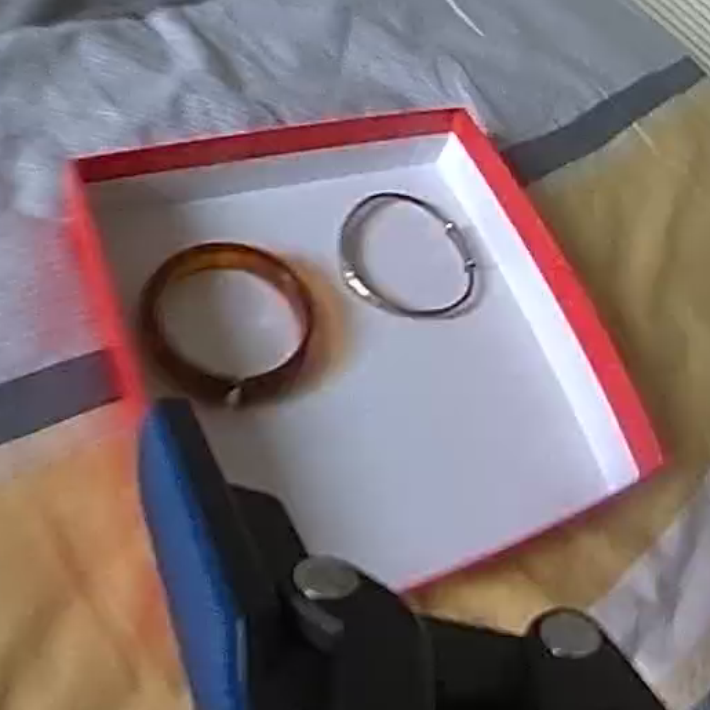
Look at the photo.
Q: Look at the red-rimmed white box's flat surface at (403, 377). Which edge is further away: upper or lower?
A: The upper edge
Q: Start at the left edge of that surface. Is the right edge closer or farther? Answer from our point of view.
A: Farther
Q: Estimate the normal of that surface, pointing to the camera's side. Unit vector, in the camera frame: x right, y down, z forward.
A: x=0.33, y=-0.49, z=-0.80
